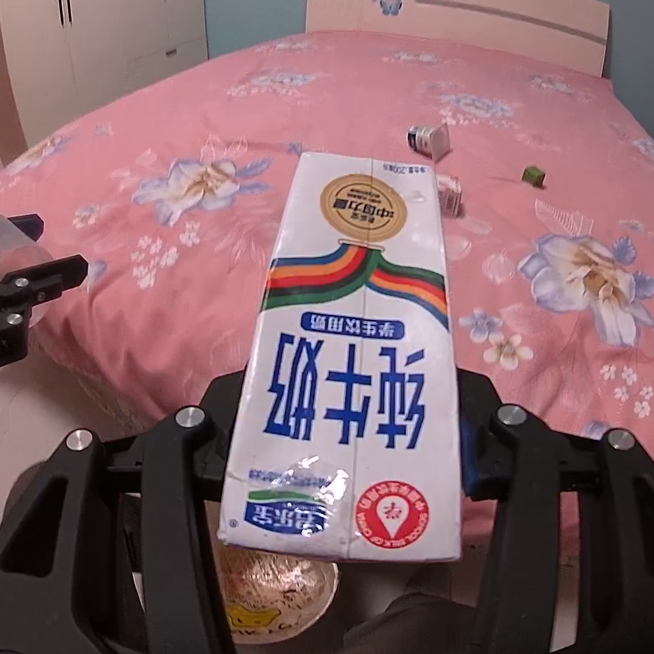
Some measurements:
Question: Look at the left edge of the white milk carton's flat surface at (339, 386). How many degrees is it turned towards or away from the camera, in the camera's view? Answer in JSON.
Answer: {"direction": "none", "degrees": 0}

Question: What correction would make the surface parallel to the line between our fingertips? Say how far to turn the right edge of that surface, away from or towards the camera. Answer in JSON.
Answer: {"turn": "towards", "degrees": 1}

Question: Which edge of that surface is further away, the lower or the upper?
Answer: The upper edge

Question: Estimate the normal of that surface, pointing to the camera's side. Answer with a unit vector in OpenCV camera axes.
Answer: (-0.02, -0.47, -0.88)

